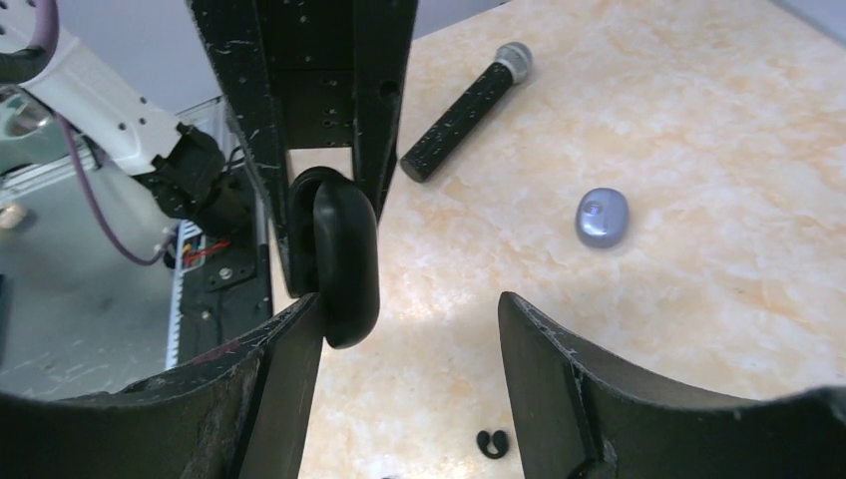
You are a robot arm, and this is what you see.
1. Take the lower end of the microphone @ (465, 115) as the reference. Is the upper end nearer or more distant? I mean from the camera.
more distant
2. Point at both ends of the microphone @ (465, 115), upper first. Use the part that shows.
(527, 47) and (408, 176)
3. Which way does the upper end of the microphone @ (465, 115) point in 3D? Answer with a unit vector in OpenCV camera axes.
x=0.64, y=-0.73, z=0.24
